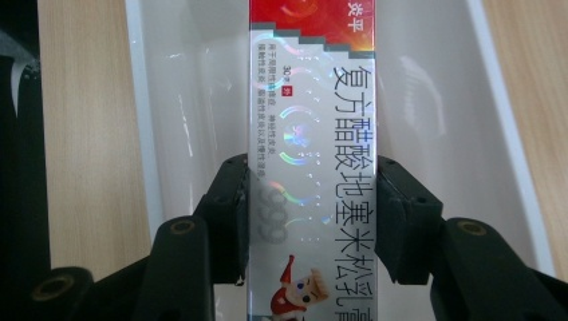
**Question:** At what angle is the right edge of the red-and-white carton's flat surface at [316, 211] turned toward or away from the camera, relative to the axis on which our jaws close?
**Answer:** 1 degree toward the camera.

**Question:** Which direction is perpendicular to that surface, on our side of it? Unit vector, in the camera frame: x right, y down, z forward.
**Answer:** (-0.01, -0.07, -1.00)

